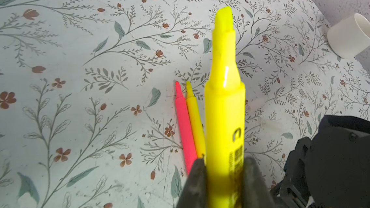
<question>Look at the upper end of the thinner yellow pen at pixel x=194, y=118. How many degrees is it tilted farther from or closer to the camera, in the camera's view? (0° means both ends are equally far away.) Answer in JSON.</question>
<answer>{"direction": "farther", "degrees": 13}</answer>
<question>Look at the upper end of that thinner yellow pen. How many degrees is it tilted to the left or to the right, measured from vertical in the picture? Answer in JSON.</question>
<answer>{"direction": "left", "degrees": 11}</answer>
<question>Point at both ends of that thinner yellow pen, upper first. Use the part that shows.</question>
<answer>x=187, y=81 and x=203, y=159</answer>
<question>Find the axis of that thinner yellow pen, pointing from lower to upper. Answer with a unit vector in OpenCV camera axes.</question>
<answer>x=-0.21, y=-0.93, z=0.28</answer>
